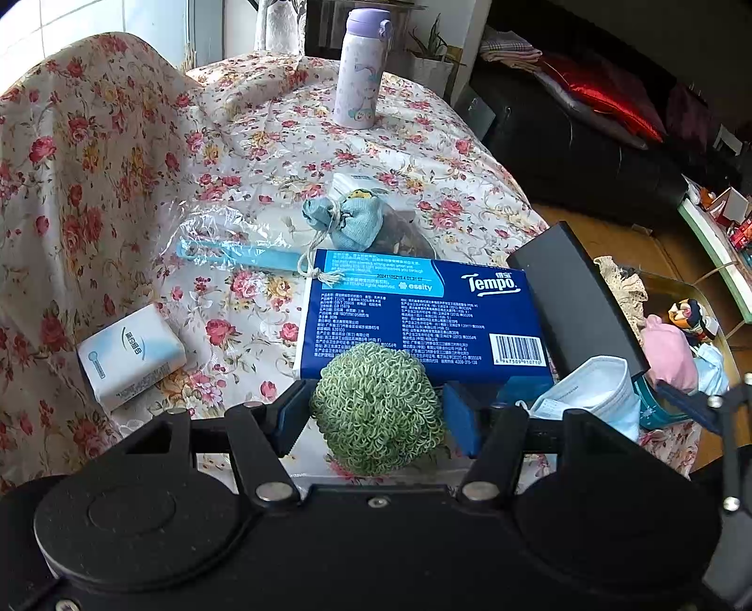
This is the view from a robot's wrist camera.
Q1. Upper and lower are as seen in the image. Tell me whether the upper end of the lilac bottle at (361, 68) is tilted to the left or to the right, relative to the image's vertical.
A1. right

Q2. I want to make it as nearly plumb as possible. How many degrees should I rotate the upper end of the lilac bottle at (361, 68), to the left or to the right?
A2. 0°

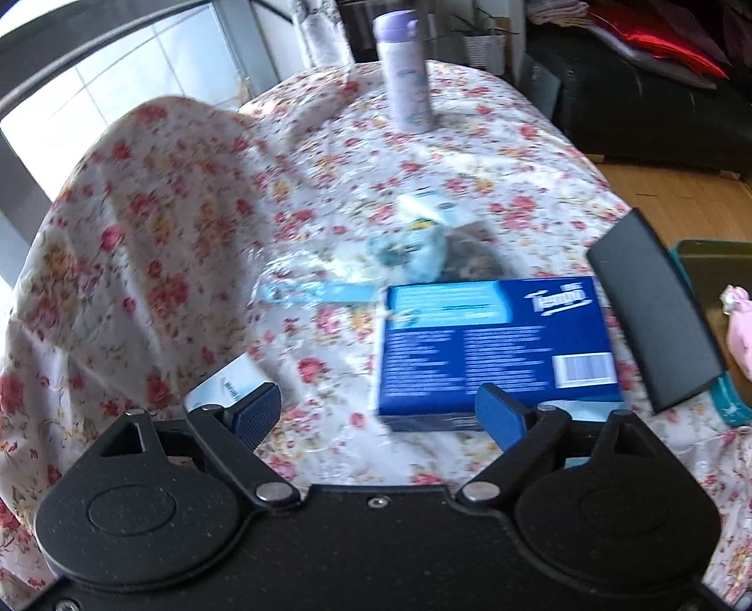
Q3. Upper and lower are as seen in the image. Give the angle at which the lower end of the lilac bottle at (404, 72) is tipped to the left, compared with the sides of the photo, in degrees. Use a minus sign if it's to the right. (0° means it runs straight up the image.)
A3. -11

